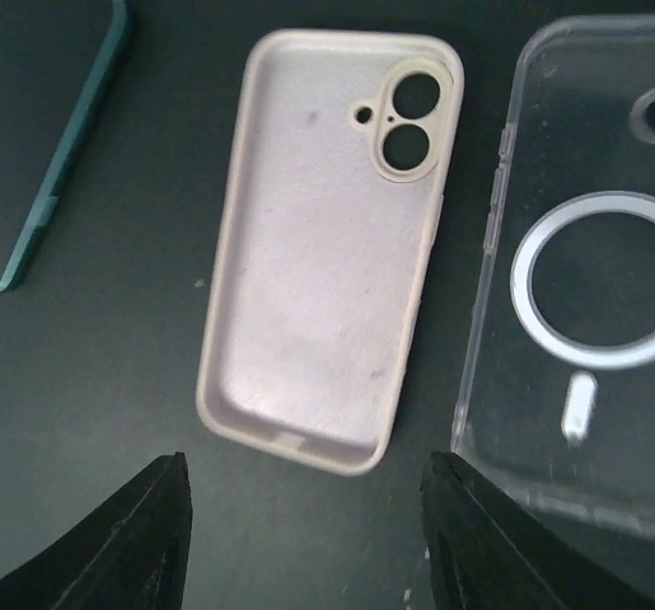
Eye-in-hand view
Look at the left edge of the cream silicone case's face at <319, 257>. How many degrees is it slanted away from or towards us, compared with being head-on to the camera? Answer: 16° away
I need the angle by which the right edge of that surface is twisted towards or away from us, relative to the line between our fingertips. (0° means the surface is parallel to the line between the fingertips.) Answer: 18° towards
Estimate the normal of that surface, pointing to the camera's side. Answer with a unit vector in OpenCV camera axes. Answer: (-0.26, 0.09, -0.96)
